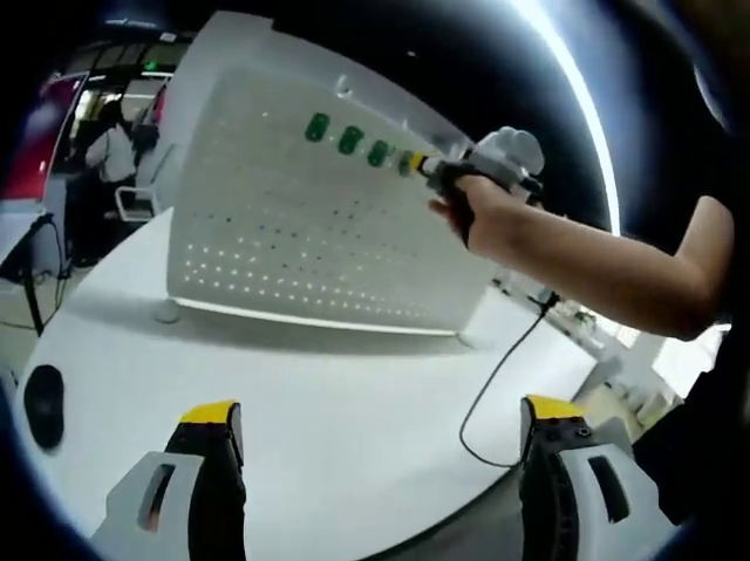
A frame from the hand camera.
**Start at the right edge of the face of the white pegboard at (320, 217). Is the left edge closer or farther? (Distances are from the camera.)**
closer

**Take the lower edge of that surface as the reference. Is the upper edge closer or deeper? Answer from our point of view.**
closer

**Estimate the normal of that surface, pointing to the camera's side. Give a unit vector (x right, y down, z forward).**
x=0.42, y=0.45, z=-0.79

